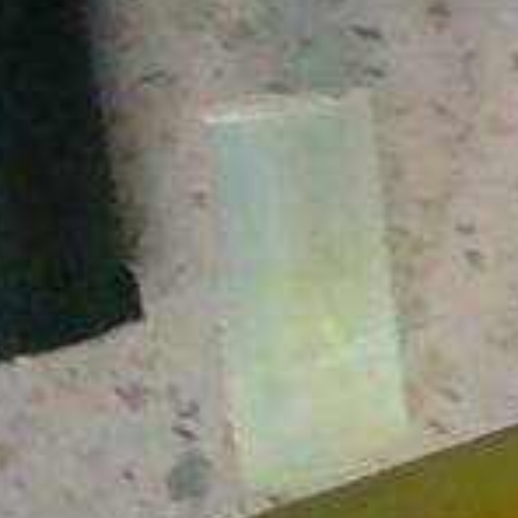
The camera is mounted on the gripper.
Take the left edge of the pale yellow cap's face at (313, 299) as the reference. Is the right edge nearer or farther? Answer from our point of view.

nearer

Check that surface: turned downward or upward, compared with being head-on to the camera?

downward

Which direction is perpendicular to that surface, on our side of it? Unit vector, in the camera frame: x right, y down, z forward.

[-0.37, 0.26, -0.89]

